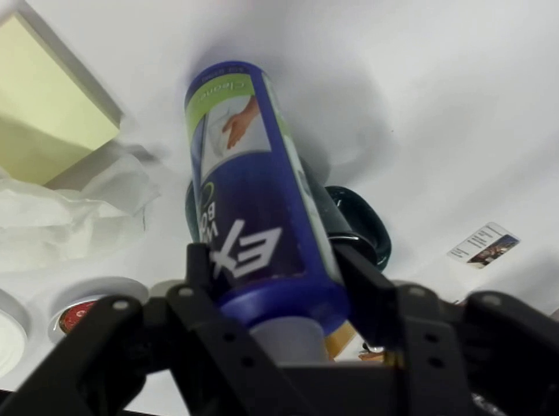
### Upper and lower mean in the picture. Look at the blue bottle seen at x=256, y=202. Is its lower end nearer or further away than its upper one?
Nearer.

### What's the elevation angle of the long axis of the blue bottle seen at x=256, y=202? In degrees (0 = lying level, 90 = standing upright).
82°.

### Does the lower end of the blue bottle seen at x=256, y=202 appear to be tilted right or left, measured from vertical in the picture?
Right.

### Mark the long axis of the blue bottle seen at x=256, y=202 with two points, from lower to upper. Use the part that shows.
x=298, y=341 and x=215, y=64

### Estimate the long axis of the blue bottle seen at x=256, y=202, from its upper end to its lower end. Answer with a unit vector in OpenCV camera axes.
(0.25, 0.74, -0.62)

